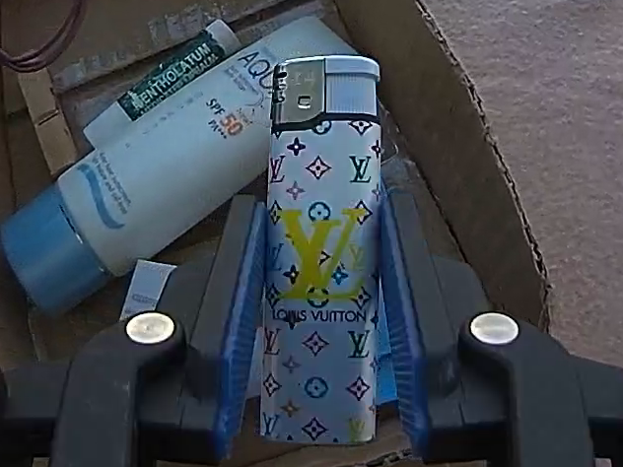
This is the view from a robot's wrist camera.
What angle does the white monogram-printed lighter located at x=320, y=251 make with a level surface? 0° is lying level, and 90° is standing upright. 9 deg
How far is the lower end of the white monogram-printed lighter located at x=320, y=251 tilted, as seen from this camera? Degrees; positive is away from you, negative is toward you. -5
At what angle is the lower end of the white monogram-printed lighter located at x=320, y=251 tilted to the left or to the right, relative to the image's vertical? 2 deg left
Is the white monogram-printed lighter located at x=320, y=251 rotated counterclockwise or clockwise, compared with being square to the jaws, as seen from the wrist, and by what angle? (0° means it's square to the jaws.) 2 deg CW
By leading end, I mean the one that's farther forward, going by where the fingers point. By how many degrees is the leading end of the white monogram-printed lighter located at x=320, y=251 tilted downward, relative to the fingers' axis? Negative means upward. -52
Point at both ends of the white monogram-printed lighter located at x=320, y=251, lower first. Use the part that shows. x=313, y=444 and x=326, y=55
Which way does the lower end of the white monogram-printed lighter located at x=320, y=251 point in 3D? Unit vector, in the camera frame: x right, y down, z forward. (-0.04, 0.99, -0.11)
